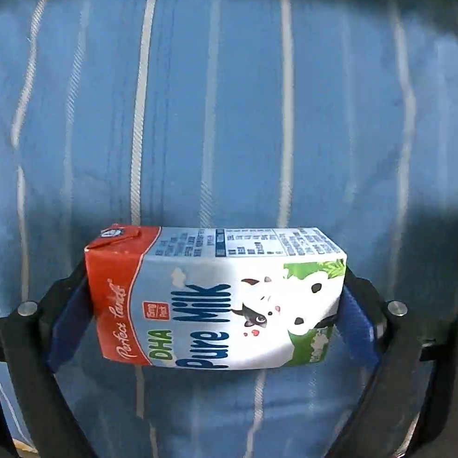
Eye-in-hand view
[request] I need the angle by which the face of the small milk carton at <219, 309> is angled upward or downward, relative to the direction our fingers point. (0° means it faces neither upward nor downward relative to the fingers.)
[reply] 11 degrees upward
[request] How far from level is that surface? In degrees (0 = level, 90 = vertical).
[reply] 2 degrees
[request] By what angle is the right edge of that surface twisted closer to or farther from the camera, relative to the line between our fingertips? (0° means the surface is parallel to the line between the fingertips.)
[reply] 1 degree closer to the camera
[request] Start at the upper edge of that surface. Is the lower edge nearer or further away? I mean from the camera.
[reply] Further away
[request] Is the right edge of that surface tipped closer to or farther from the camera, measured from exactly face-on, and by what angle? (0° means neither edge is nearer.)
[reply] 2 degrees farther from the camera
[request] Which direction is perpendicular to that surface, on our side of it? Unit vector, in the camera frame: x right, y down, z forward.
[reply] [0.06, 0.28, -0.96]
